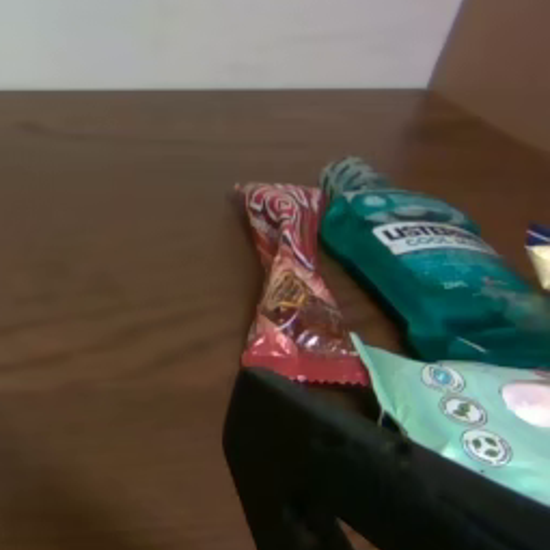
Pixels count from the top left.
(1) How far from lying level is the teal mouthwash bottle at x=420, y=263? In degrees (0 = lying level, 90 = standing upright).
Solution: 1°
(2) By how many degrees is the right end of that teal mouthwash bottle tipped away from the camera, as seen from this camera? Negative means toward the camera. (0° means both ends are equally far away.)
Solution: -39
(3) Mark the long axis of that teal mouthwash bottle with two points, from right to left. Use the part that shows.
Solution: x=540, y=369 and x=321, y=173
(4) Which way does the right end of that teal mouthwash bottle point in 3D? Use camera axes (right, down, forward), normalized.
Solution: x=0.42, y=0.61, z=-0.67
